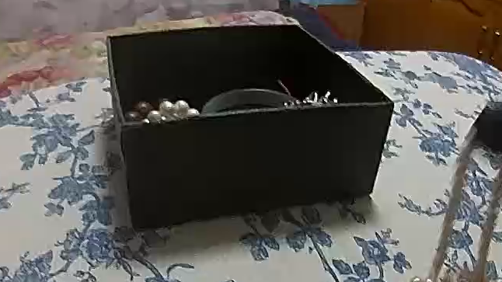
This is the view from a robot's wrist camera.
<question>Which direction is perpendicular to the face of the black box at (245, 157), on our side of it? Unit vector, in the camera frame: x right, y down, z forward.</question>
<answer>x=0.30, y=0.51, z=-0.81</answer>
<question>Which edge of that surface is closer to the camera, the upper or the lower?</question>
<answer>Upper.</answer>
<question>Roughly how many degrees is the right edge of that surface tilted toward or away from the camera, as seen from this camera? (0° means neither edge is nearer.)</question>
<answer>Away by 20 deg.</answer>
